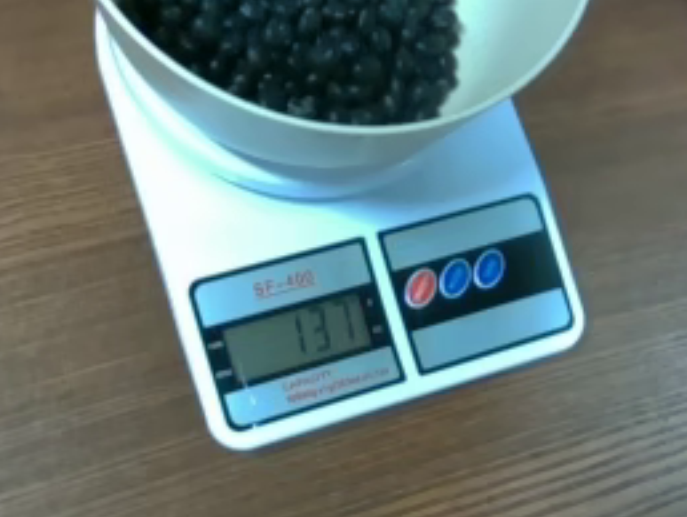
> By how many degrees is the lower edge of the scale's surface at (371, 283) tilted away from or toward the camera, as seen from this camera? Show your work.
Normal (right, down, forward): (0.24, -0.21, -0.95)
Result: 11° toward.
